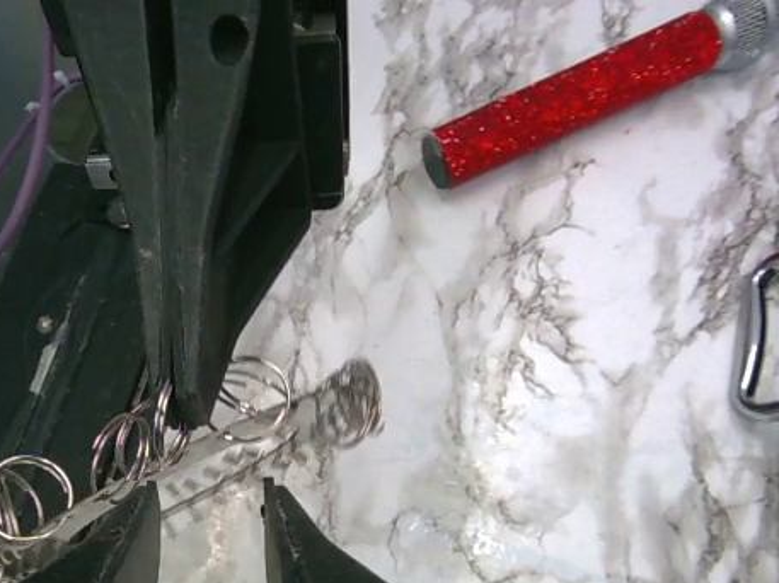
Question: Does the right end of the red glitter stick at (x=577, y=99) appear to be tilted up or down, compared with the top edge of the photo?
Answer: up

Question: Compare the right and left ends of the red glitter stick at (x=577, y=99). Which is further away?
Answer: right

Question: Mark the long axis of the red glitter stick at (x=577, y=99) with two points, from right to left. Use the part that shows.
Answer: (x=777, y=8) and (x=426, y=166)

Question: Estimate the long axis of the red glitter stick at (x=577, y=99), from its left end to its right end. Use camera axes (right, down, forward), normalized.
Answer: [0.90, -0.39, 0.22]

